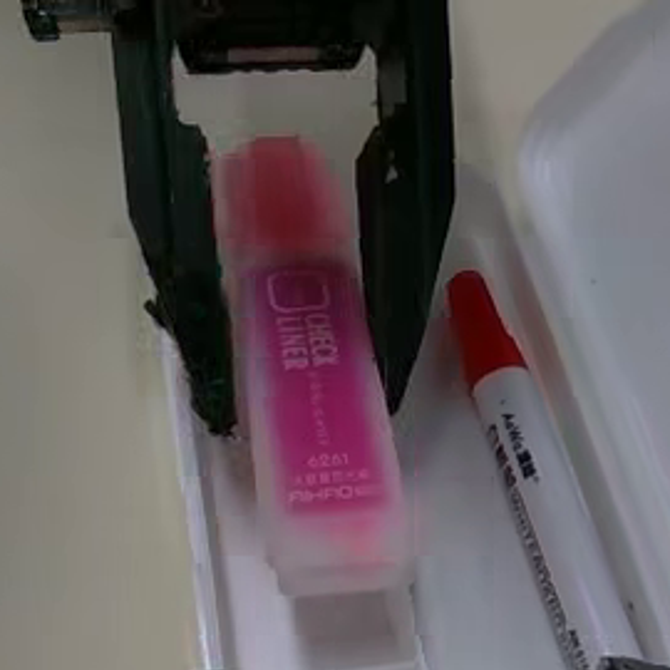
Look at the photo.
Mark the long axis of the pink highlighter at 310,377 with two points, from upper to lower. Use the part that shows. 267,137 and 349,596
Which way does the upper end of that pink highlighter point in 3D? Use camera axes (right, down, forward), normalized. (-0.16, -0.76, 0.63)
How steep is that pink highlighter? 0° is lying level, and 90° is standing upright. 1 degree
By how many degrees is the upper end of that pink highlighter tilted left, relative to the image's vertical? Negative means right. 10
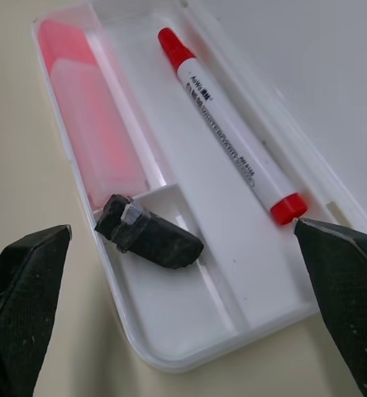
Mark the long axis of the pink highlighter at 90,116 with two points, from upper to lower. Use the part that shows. 56,17 and 119,201
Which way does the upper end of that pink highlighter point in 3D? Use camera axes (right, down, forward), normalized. (-0.37, -0.86, 0.34)
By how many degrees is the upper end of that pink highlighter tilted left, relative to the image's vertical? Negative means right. 19
